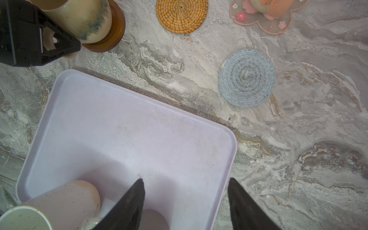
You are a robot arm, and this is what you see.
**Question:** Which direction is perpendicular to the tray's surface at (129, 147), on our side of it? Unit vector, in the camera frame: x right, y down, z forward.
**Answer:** (-0.07, -0.05, -1.00)

